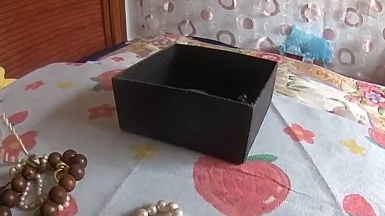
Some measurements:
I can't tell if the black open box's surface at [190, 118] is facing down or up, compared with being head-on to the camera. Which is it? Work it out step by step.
Normal (right, down, forward): x=-0.40, y=0.43, z=-0.81
Result: Down
